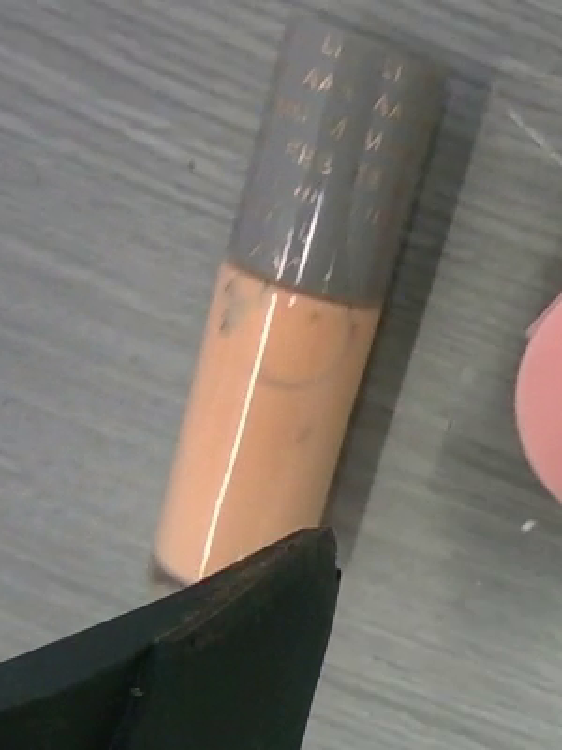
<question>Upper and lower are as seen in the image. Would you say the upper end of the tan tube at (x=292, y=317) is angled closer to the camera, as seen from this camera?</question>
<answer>Yep.</answer>
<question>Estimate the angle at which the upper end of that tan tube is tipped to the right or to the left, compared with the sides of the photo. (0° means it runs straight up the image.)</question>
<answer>To the right by 13 degrees.</answer>
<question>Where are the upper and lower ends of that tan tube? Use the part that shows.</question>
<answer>(x=359, y=30) and (x=231, y=591)</answer>
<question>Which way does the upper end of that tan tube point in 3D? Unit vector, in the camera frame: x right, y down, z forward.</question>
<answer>(0.22, -0.94, -0.25)</answer>
